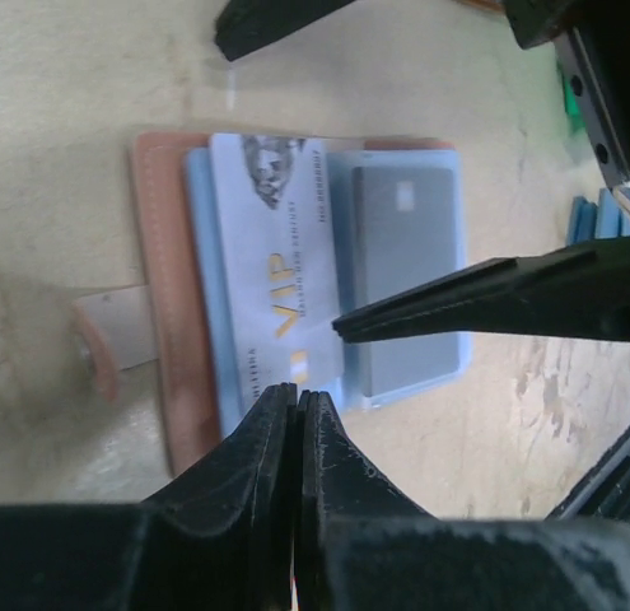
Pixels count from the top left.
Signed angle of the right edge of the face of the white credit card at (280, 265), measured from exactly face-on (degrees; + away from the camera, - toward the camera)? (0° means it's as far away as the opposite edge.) 49
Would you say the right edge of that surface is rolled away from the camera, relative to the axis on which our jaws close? Yes
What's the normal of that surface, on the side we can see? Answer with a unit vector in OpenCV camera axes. (0.79, 0.03, -0.61)
